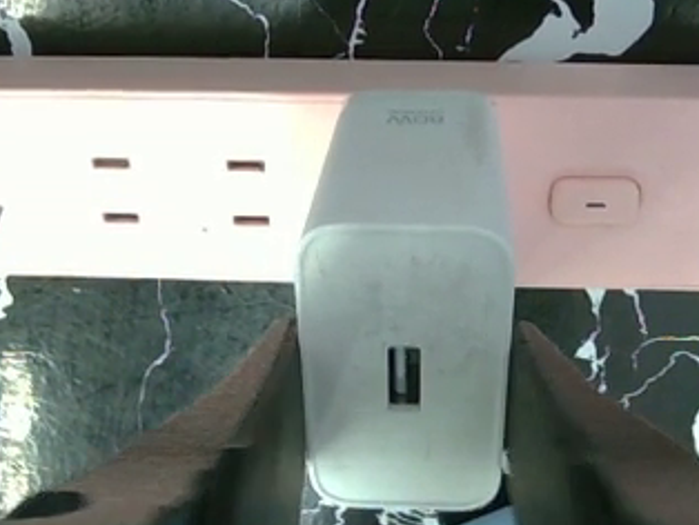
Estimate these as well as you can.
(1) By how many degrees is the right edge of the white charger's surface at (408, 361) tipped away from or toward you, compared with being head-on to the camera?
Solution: Toward me by 4°.
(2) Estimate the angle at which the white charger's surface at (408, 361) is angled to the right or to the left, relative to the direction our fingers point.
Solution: To the left by 3°.
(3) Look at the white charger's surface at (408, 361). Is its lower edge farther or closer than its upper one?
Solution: Farther.
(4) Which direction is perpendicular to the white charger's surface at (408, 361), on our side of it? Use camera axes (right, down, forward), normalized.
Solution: (-0.11, 0.47, -0.88)
